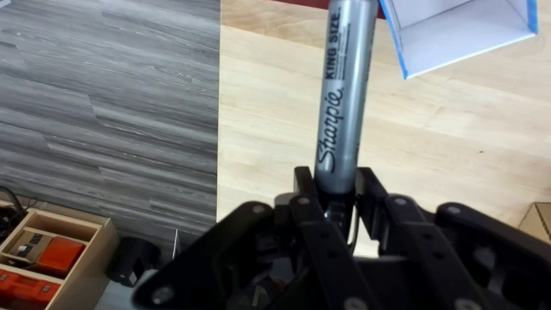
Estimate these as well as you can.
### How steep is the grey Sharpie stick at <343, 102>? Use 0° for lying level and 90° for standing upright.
27 degrees

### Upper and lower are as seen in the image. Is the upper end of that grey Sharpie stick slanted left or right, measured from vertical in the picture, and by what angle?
Right by 6 degrees

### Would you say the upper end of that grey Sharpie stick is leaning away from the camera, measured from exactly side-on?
No

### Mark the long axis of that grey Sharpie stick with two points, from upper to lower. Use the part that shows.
<354, 0> and <334, 194>

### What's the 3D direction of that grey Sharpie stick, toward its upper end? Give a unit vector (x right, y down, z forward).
[0.04, -0.95, -0.31]

